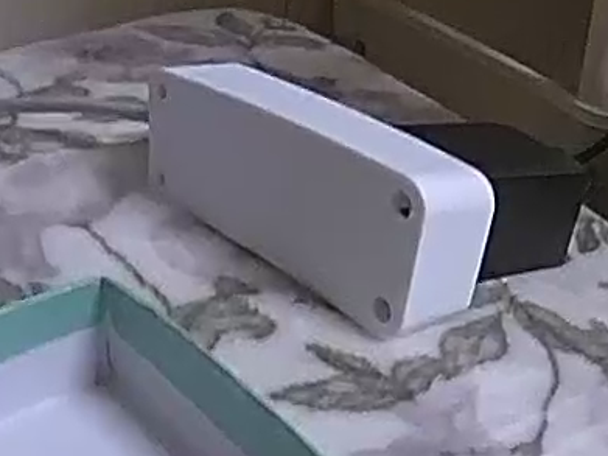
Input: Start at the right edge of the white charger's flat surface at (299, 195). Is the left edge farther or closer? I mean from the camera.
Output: farther
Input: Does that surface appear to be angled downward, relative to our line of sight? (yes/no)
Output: yes
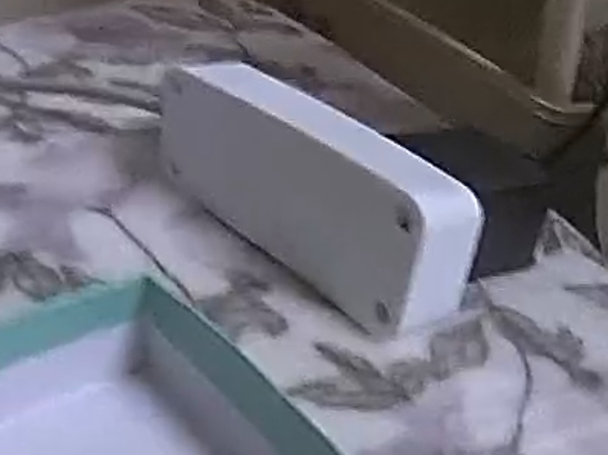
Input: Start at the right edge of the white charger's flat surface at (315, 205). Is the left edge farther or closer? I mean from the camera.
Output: farther
